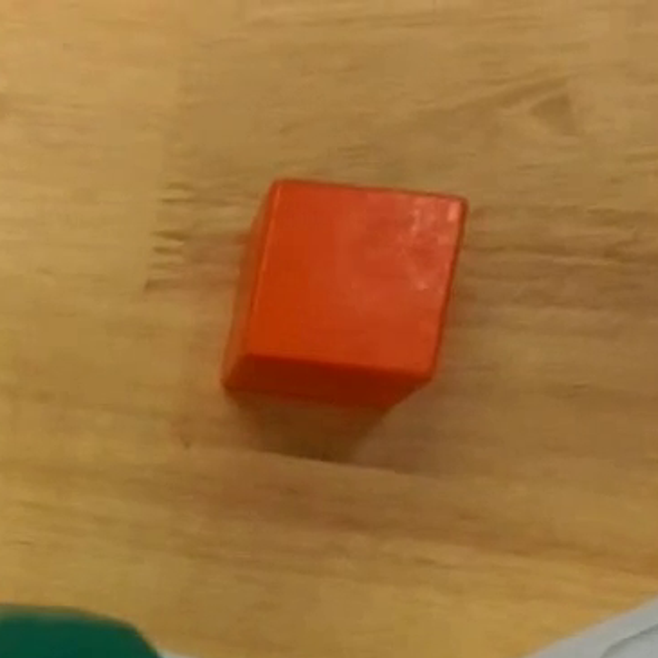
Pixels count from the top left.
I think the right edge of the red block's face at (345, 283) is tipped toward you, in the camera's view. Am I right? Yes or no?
No.
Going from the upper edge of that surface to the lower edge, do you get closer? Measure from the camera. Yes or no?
Yes.
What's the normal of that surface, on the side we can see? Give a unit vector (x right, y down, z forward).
(0.18, -0.25, -0.95)
